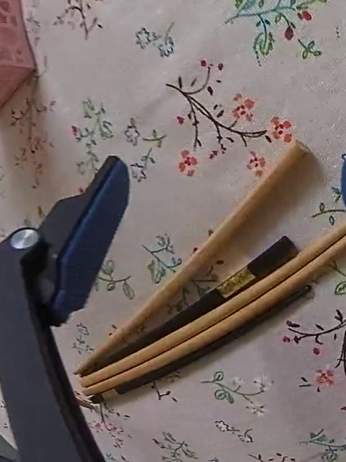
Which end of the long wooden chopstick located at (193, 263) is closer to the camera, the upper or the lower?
upper
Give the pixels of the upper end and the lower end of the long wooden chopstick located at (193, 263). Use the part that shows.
(301, 143) and (78, 371)
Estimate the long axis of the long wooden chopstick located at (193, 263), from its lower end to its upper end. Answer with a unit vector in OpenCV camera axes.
[0.51, -0.62, -0.60]
